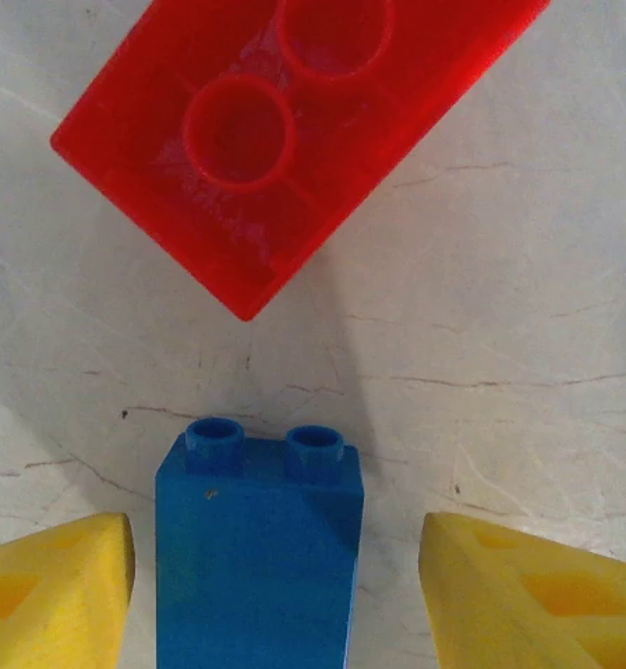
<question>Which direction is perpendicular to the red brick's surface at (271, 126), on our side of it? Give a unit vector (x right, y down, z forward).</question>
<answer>x=-0.03, y=0.21, z=-0.98</answer>
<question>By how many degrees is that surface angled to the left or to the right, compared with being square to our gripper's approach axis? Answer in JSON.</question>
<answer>{"direction": "left", "degrees": 6}</answer>
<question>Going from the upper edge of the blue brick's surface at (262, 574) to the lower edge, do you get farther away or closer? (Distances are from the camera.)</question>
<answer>Farther away.</answer>
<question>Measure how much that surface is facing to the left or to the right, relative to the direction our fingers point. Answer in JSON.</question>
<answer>{"direction": "left", "degrees": 4}</answer>
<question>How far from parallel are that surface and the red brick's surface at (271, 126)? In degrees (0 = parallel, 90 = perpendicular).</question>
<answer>3°.</answer>
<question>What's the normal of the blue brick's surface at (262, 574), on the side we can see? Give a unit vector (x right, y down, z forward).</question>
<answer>x=0.00, y=0.25, z=-0.97</answer>
